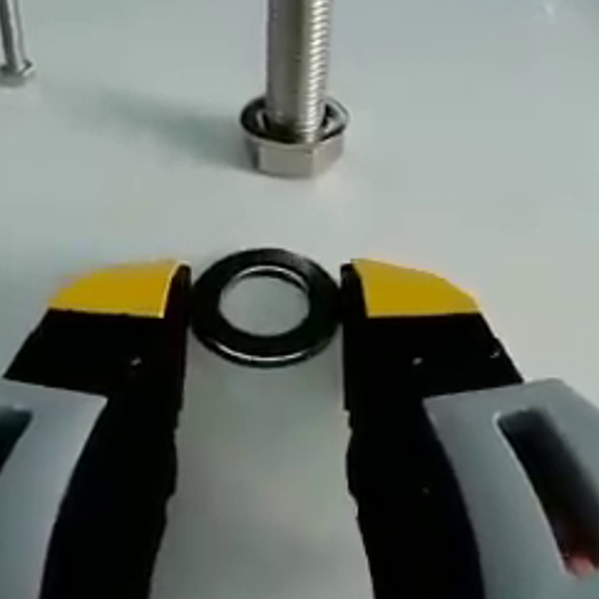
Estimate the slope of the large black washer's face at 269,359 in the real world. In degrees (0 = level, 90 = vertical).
5°

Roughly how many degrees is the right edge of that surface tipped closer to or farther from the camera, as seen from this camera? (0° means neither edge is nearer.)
farther from the camera by 2°

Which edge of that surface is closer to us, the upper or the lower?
the lower edge

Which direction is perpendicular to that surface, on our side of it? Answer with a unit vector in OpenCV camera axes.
x=0.06, y=-0.56, z=-0.83

